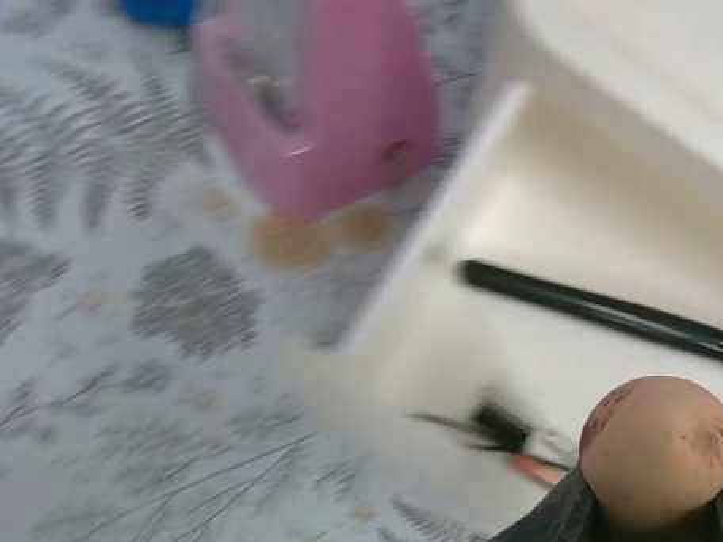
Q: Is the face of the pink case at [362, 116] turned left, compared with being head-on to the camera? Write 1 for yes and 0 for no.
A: 0
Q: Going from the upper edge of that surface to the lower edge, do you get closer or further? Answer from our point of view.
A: Further.
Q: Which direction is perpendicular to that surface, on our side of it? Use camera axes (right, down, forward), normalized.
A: x=0.53, y=0.75, z=-0.39
